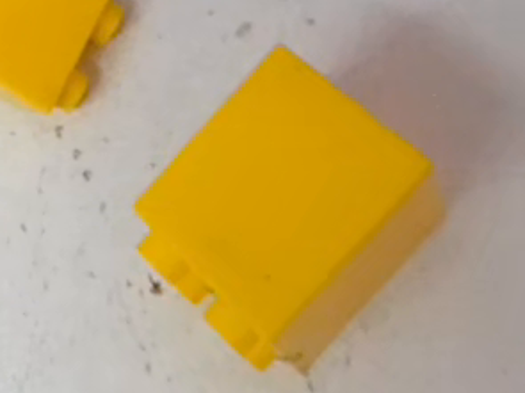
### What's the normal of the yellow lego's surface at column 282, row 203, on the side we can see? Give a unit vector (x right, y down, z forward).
[-0.18, -0.25, -0.95]

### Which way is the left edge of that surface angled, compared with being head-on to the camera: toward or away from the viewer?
away

